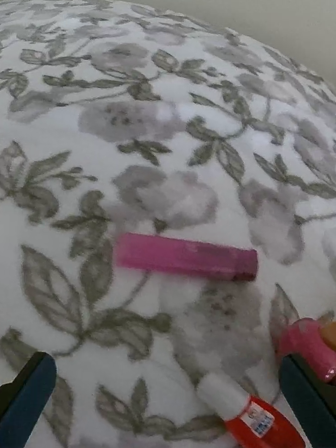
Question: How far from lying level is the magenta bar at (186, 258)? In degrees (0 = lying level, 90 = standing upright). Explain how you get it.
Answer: Ends: right (257, 270); left (114, 248)
Axis, left to right (right, down, forward): [0.98, 0.16, 0.08]
Up: [0.16, -0.45, -0.88]
Result: 1°

